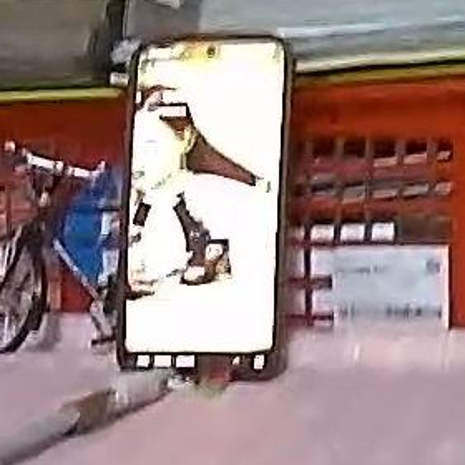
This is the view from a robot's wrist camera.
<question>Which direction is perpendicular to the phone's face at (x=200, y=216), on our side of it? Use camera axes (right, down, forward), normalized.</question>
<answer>x=-0.22, y=-0.11, z=-0.97</answer>
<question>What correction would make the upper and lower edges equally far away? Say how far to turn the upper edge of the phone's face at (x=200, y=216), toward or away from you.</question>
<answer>Turn it toward me by 7 deg</answer>
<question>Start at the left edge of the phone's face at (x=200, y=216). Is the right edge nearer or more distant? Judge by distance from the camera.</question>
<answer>Nearer</answer>
